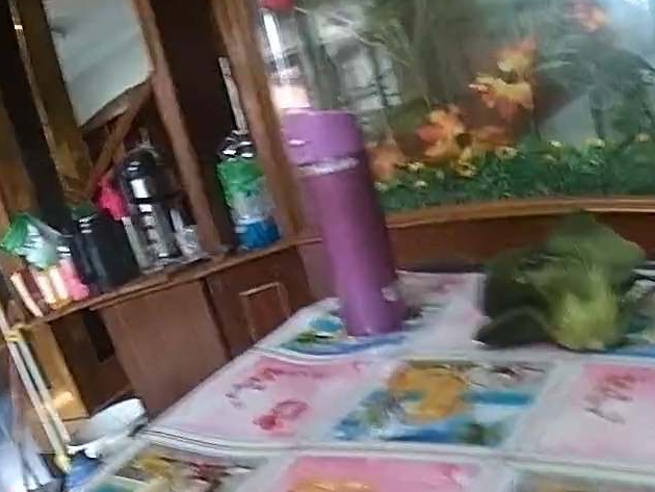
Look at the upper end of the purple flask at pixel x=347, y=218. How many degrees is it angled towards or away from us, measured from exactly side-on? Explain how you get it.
Ends: upper x=317, y=103; lower x=376, y=335
Axis, lower to upper (right, down, forward): x=-0.26, y=-0.96, z=-0.15
Result: 7° towards us
